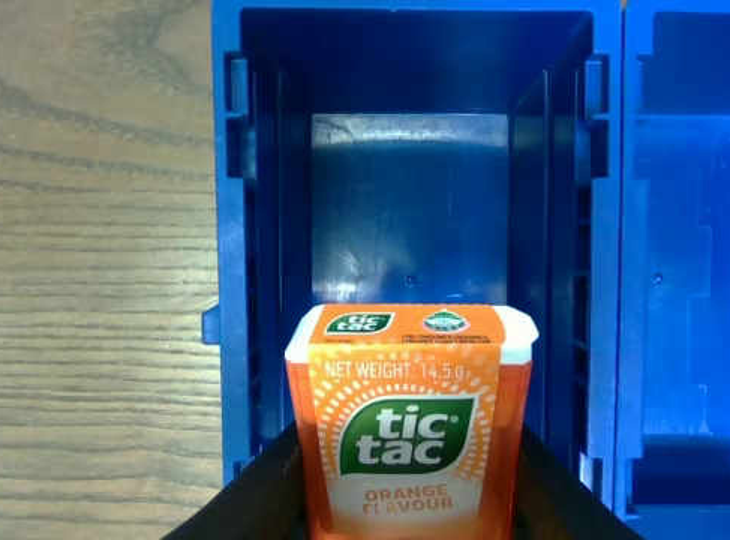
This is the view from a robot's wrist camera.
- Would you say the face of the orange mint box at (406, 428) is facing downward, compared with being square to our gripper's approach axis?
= Nope
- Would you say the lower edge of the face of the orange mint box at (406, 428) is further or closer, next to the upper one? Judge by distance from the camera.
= Further
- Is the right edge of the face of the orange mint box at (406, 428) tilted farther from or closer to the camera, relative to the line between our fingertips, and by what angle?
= 2 deg farther
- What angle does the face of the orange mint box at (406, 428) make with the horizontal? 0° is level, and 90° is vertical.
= 14 deg
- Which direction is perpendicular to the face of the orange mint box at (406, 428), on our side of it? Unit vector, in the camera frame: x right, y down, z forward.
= [-0.11, 0.28, -0.95]
